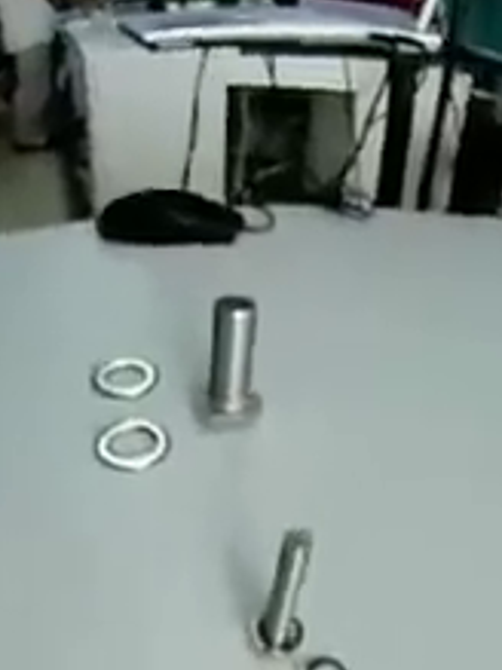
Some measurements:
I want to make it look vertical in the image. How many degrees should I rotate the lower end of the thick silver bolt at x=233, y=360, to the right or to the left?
turn it 2° right
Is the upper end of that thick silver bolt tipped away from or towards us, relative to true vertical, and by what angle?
1° away
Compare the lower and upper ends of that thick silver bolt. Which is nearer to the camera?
upper
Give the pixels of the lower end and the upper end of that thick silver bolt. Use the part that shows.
x=230, y=424 and x=235, y=297
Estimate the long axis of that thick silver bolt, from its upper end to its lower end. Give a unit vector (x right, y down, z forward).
[-0.05, 0.86, 0.51]
